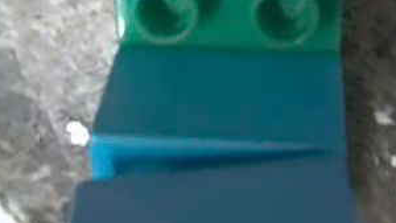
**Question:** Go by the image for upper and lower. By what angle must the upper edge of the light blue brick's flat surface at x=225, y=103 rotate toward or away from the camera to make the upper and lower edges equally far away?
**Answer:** Turn it toward the camera by 48°

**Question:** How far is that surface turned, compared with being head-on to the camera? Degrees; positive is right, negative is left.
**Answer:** -1

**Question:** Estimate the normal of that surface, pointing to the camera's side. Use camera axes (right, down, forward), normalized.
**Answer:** x=-0.03, y=-0.73, z=-0.68

